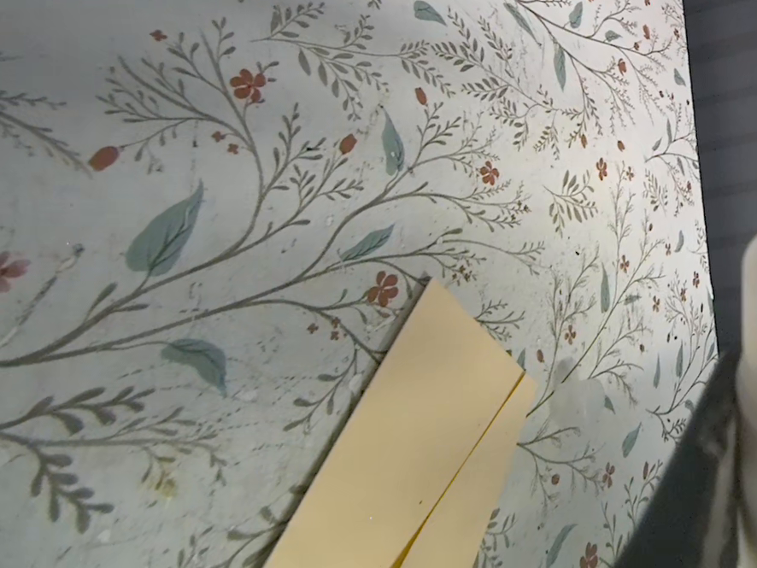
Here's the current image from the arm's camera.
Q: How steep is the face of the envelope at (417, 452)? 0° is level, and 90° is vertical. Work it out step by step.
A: Normal (right, down, forward): [0.69, -0.07, -0.72]
Up: [0.67, -0.06, -0.74]
Result: 1 degree
